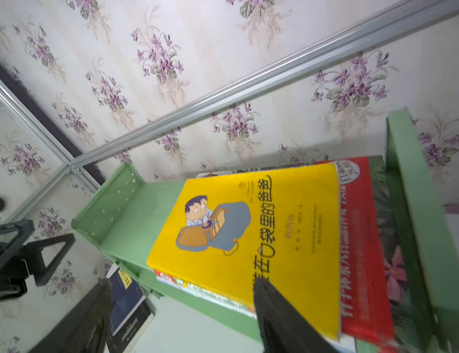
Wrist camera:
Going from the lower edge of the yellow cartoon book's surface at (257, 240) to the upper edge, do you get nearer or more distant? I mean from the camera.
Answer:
more distant
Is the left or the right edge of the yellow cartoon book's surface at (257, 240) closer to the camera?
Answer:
the right edge
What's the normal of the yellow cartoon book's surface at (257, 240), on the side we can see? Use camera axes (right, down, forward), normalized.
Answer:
(-0.40, -0.65, -0.65)
